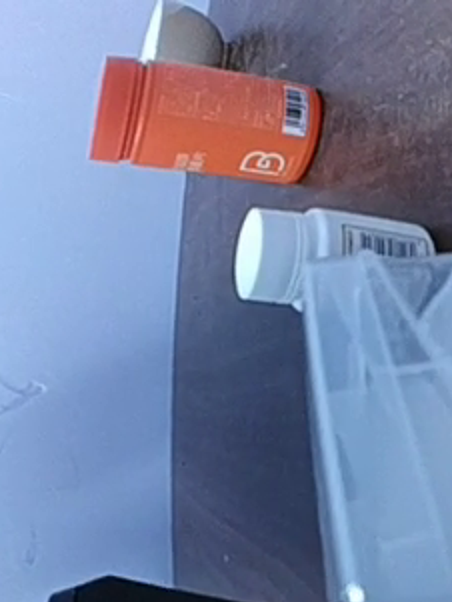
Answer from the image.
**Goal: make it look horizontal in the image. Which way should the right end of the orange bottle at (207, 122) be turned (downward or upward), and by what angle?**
Turn it 7° up

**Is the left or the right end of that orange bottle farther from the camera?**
Right

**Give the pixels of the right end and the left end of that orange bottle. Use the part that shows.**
(317, 139) and (97, 110)

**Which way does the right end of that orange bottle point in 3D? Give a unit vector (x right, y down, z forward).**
x=0.97, y=0.08, z=0.22

